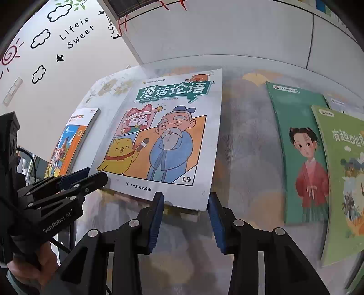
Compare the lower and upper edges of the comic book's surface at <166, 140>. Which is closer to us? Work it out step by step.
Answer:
Normal (right, down, forward): x=-0.28, y=-0.47, z=-0.84
Result: Lower
